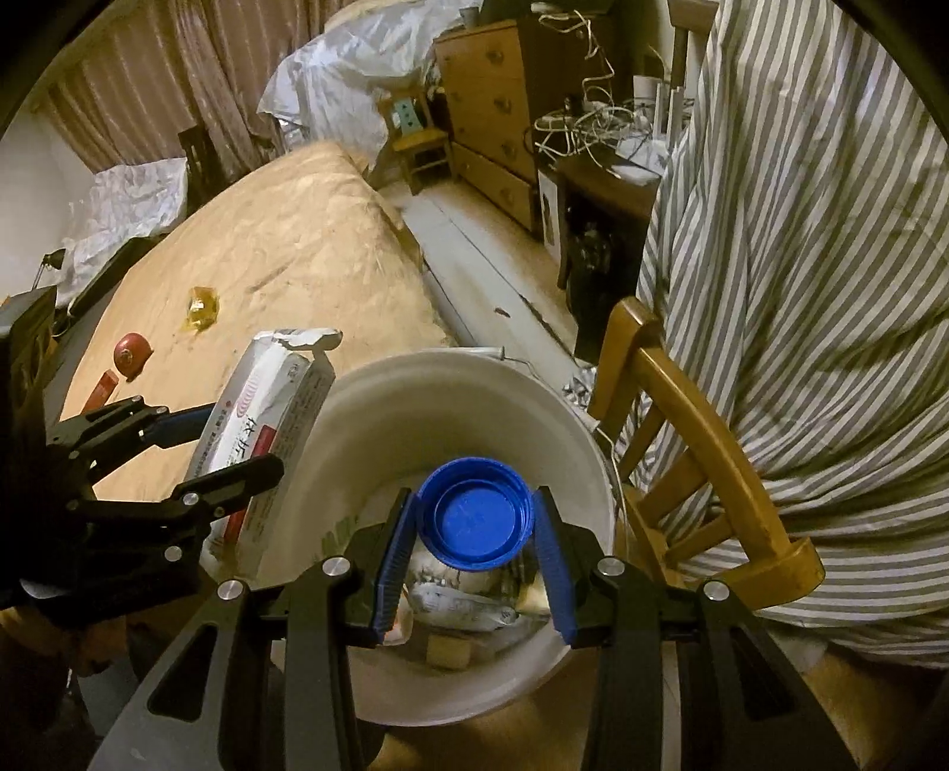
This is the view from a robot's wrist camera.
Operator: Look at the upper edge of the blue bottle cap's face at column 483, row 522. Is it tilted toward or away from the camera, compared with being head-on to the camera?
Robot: Away.
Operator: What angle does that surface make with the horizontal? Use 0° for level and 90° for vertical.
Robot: 10°.
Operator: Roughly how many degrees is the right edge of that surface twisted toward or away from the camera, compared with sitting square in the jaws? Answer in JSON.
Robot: {"direction": "toward", "degrees": 1}
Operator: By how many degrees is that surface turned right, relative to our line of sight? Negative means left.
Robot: 0
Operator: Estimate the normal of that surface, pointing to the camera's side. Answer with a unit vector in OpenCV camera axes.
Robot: x=-0.02, y=-0.58, z=-0.82
